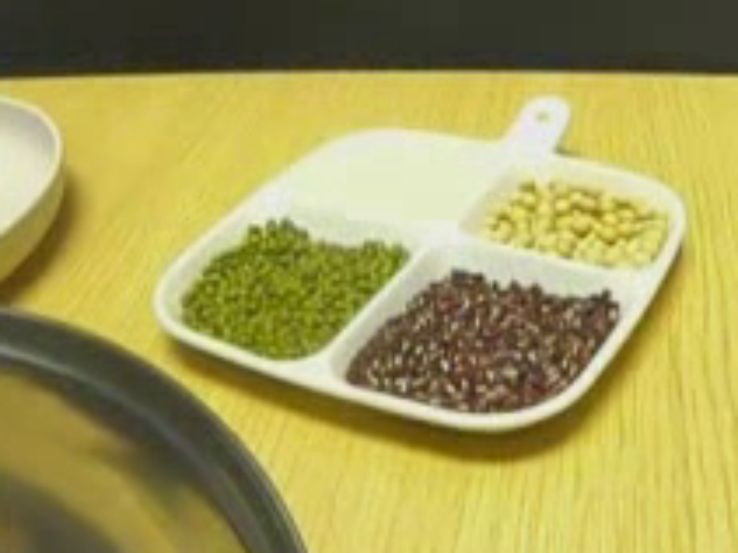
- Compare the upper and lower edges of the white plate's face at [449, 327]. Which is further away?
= The upper edge
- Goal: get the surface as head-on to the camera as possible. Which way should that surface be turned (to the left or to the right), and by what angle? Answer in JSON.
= {"turn": "right", "degrees": 8}
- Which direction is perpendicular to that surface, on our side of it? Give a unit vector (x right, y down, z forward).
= x=-0.14, y=-0.78, z=-0.61
